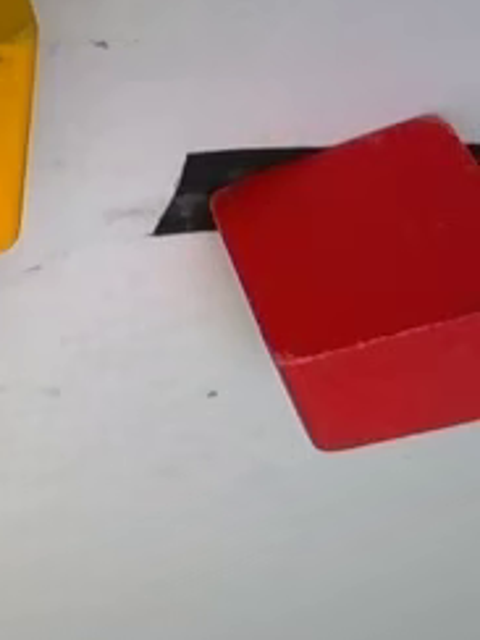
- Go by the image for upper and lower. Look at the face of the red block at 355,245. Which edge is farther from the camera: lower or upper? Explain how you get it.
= Normal (right, down, forward): (-0.18, -0.48, -0.86)
Result: Upper.
